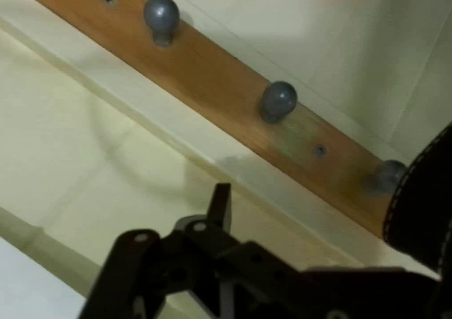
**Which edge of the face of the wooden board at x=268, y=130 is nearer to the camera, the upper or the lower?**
The lower edge.

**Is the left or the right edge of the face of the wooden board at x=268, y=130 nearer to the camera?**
The left edge.

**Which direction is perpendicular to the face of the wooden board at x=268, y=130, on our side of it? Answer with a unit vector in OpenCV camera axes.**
(0.07, -0.22, -0.97)

